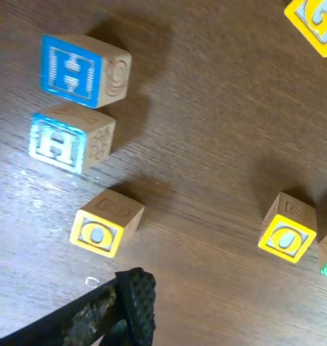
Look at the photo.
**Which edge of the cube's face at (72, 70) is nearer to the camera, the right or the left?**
the right edge

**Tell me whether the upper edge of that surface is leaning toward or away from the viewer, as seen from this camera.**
toward the viewer

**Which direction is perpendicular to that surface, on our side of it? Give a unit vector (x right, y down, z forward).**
x=-0.37, y=0.41, z=-0.84

